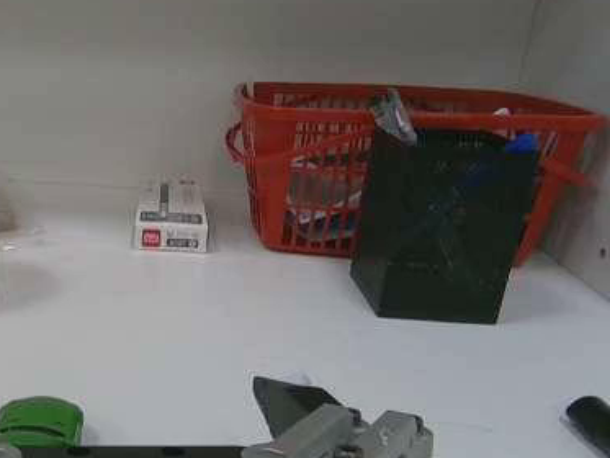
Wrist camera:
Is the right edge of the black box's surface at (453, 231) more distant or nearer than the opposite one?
more distant

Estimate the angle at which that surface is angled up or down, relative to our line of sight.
21 degrees down

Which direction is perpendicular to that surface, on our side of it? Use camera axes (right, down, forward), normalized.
[0.15, 0.33, -0.93]

